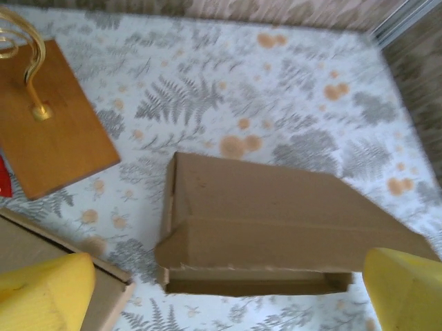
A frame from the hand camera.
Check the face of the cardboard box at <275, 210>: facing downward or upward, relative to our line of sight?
up
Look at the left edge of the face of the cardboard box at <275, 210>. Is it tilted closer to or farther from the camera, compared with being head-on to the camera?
closer
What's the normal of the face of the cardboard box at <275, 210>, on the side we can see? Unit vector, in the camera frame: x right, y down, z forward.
x=0.22, y=-0.91, z=-0.34
